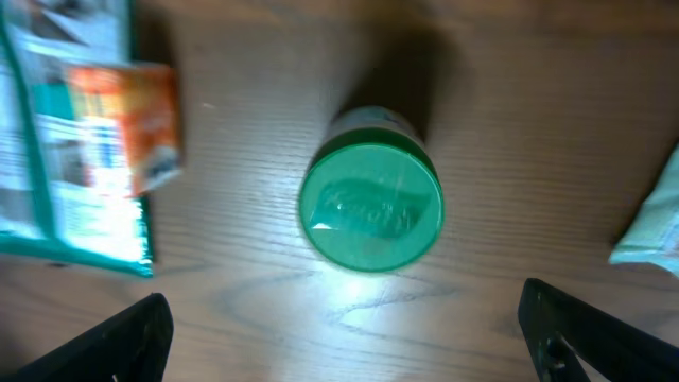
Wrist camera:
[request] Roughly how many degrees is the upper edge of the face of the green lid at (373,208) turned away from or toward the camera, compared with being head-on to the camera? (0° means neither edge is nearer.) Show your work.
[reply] Normal (right, down, forward): [-0.06, 0.31, -0.95]
Result: 21 deg toward the camera.
